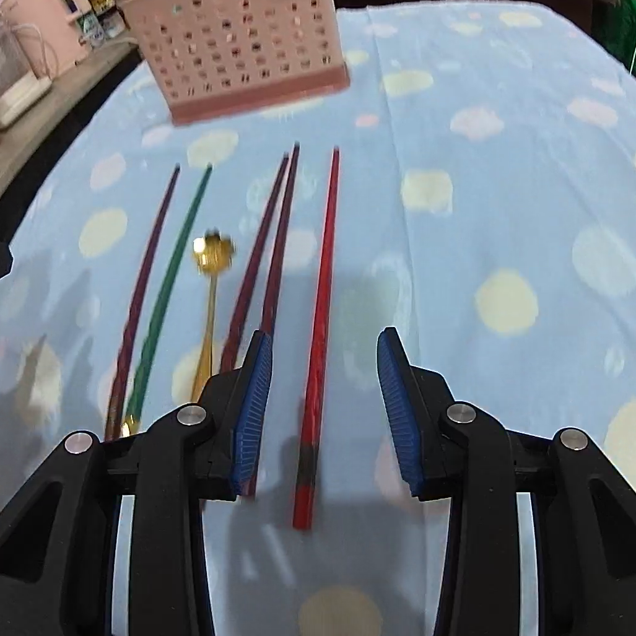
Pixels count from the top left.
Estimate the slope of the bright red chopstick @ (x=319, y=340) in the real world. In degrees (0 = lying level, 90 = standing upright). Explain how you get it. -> Ends: upper (x=336, y=148); lower (x=301, y=529)
Axis, lower to upper (right, down, forward): (0.08, -0.89, 0.45)
Up: (-0.22, -0.46, -0.86)
Result: 0°
